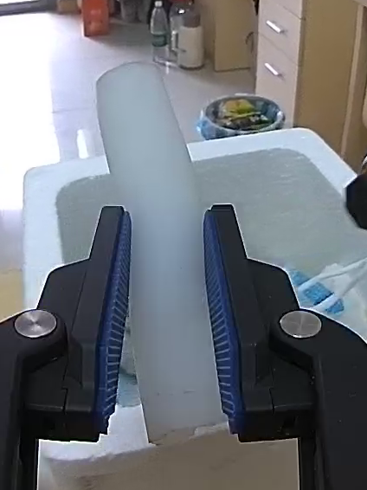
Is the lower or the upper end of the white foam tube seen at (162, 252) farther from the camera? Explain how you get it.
Ends: upper (136, 61); lower (190, 440)
Axis, lower to upper (right, down, forward): [-0.15, -0.89, 0.44]
Result: upper
